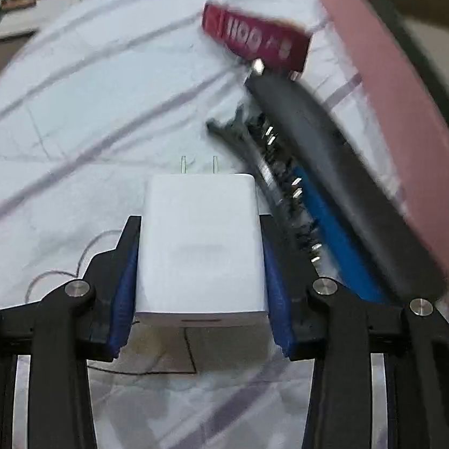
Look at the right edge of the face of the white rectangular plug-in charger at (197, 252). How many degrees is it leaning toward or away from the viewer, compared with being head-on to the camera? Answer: away by 1 degree
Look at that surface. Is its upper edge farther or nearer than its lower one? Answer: farther
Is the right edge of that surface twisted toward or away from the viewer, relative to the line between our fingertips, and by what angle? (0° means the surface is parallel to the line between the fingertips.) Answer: 0 degrees
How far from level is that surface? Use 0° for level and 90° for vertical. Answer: 3 degrees
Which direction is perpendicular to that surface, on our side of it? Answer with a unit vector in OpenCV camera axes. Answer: x=0.09, y=-0.49, z=-0.87
